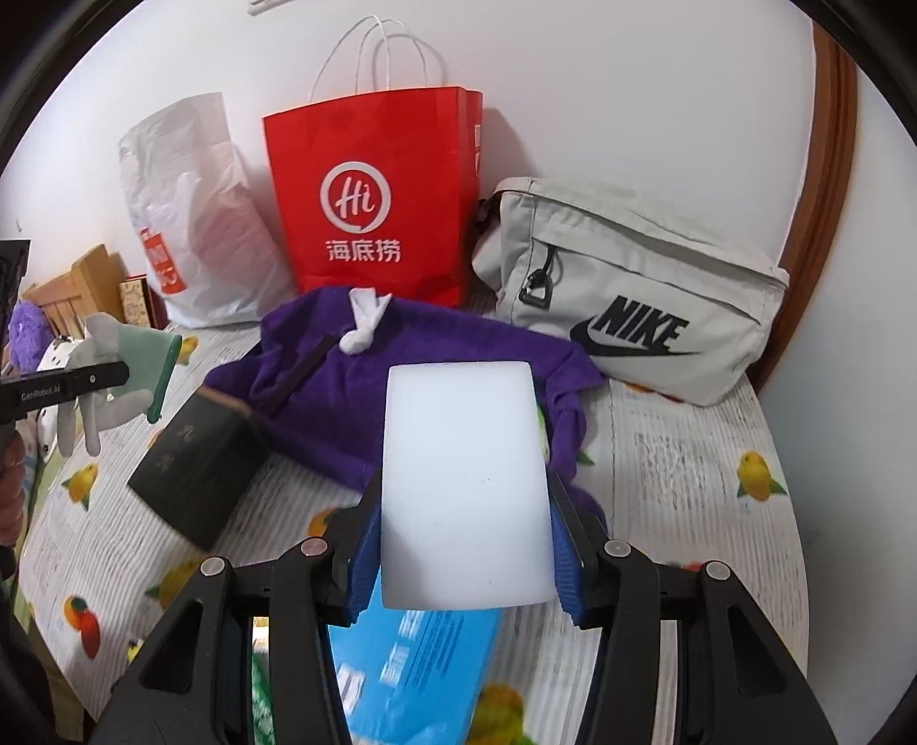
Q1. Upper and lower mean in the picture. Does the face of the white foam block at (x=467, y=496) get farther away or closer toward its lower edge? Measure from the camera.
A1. closer

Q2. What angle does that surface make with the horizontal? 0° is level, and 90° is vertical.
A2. 16°

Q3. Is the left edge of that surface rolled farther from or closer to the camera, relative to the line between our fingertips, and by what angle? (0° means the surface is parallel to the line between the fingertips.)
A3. closer by 3°

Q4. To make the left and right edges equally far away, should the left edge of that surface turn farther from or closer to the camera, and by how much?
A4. turn it farther from the camera by 3°

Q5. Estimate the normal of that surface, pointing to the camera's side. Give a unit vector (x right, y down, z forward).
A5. [0.03, -0.52, -0.86]

